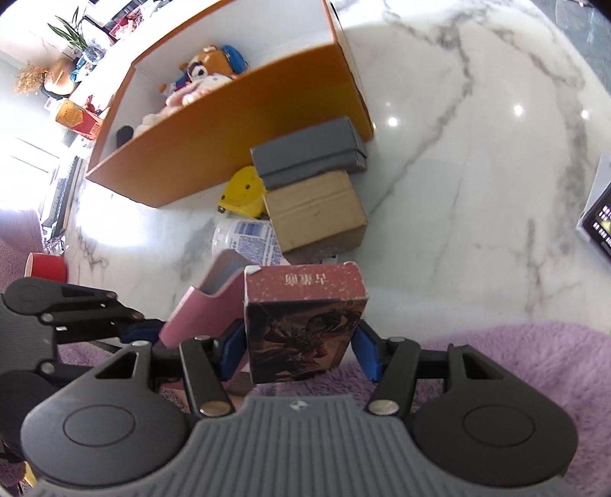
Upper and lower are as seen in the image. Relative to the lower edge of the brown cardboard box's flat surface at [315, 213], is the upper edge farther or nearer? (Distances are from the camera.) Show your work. Normal (right, down, forward): [-0.15, -0.14, -0.98]
Result: farther
